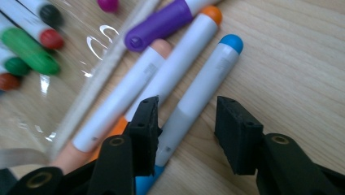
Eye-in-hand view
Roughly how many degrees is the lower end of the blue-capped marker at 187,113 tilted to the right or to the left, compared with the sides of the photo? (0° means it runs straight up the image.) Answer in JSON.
{"direction": "left", "degrees": 32}

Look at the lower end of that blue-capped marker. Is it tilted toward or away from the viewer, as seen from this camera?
Away.

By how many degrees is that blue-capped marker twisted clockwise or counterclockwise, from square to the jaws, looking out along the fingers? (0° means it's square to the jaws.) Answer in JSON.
{"direction": "CW", "degrees": 31}

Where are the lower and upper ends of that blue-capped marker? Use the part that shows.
137,194 and 235,35

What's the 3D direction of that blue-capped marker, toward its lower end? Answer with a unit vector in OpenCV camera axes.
[-0.51, 0.86, 0.09]

